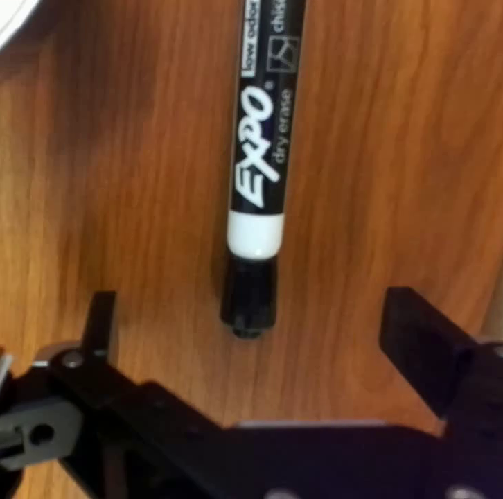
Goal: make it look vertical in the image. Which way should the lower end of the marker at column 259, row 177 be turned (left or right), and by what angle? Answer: turn it 4° right
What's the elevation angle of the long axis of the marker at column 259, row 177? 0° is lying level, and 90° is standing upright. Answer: 1°
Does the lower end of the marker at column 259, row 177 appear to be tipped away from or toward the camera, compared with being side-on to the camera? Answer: away
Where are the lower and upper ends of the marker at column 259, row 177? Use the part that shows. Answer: column 246, row 338 and column 273, row 0
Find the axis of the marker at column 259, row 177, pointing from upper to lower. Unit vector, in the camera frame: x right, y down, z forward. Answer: (-0.07, 0.95, 0.29)
